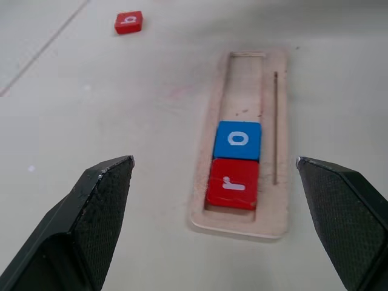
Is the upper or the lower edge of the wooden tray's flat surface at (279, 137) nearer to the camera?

lower

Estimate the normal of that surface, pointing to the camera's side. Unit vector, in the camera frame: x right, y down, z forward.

[-0.16, -0.54, -0.83]

